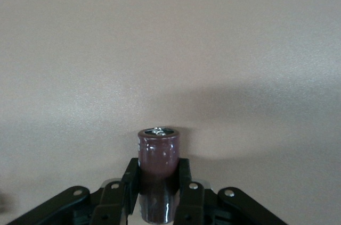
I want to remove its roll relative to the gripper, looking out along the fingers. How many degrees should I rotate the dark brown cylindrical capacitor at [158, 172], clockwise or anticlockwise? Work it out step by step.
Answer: Ends: upper [158, 127]; lower [158, 223]
Axis, lower to upper (right, down, forward): (0.01, -0.99, -0.12)
Fingers: (0.01, -0.15, 0.99)
Result: Turn it anticlockwise by 2 degrees
